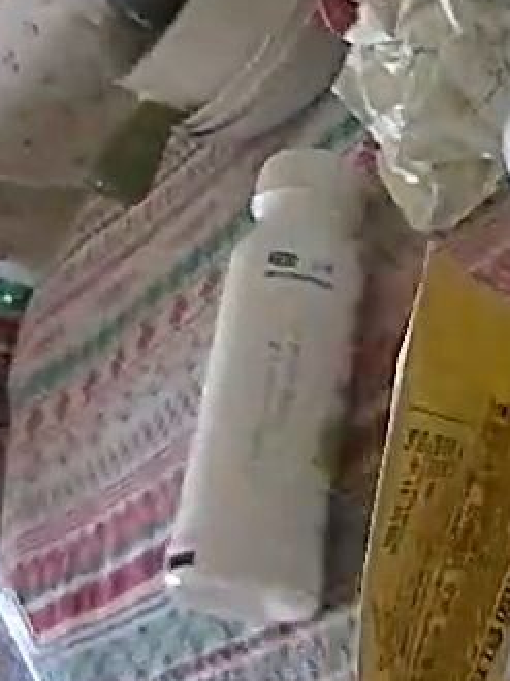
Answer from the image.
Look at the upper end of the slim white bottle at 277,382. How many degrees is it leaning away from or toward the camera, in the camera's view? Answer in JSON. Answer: {"direction": "away", "degrees": 25}
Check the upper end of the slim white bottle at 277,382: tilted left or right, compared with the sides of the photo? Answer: right
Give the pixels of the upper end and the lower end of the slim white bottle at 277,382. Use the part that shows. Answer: 320,138 and 238,627
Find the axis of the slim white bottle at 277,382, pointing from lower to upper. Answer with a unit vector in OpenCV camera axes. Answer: [0.16, -0.89, 0.44]
